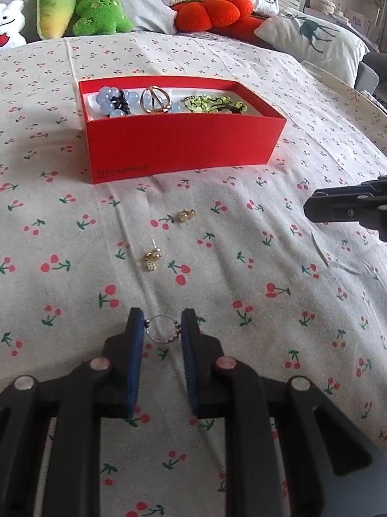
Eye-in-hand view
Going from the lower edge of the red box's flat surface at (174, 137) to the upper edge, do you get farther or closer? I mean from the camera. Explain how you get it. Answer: Normal (right, down, forward): [0.38, 0.82, -0.43]
Result: Closer
